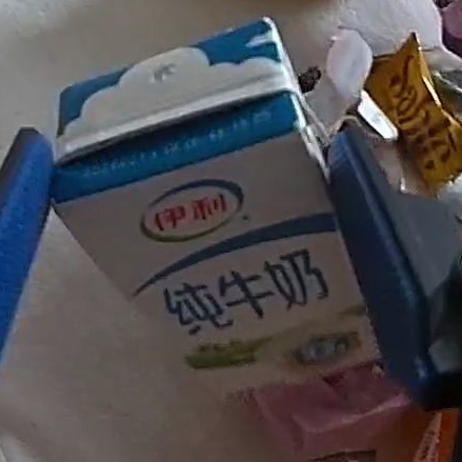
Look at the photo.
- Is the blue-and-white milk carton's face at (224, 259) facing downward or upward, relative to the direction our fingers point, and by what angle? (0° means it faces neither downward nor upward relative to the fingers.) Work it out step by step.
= Normal (right, down, forward): x=0.08, y=0.73, z=-0.68
Fingers: x=-0.06, y=-0.61, z=0.79
Result: Downward by 10 deg
